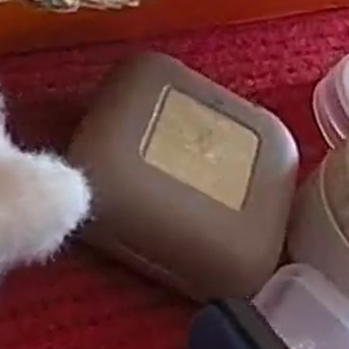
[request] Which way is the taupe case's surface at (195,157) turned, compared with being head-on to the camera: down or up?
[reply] Up.
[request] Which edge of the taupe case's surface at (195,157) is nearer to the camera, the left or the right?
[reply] The left edge.
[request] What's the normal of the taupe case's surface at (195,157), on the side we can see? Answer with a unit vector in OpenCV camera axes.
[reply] x=0.42, y=-0.55, z=-0.72
